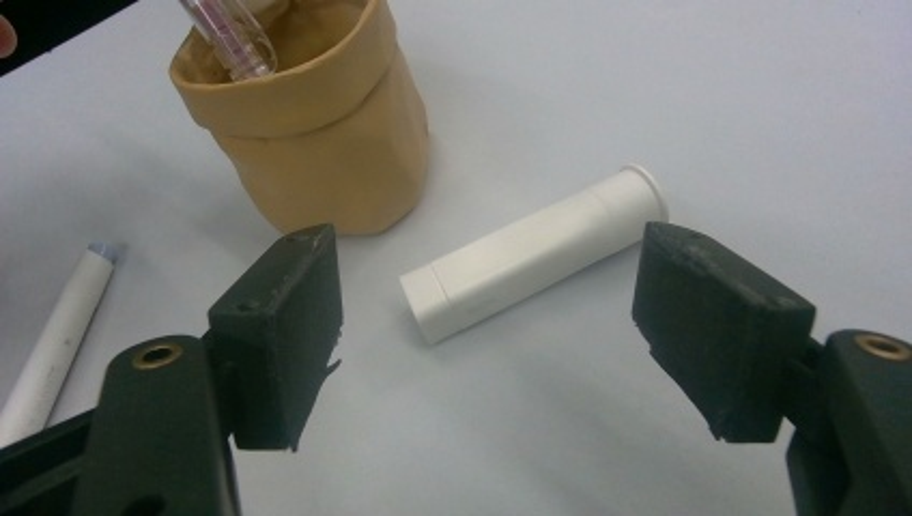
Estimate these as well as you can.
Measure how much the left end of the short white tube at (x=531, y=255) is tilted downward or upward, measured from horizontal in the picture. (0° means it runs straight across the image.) 26 degrees downward.
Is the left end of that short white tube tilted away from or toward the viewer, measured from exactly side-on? Toward the viewer.
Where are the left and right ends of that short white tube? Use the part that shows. (x=411, y=313) and (x=661, y=192)
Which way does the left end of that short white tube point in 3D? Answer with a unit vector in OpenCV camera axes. [-0.90, 0.43, -0.08]
